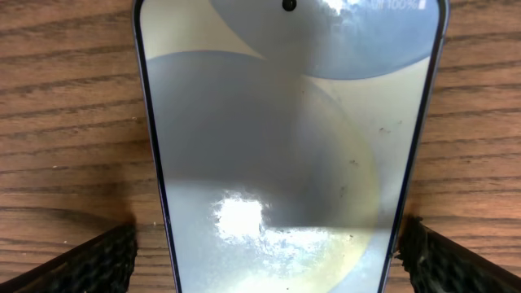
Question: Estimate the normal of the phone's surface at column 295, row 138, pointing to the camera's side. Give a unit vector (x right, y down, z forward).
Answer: x=-0.03, y=0.38, z=-0.92

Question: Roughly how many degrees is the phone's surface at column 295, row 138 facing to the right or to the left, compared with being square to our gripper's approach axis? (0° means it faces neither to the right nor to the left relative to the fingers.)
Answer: 1 degree to the left

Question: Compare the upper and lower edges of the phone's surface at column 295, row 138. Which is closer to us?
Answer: the upper edge

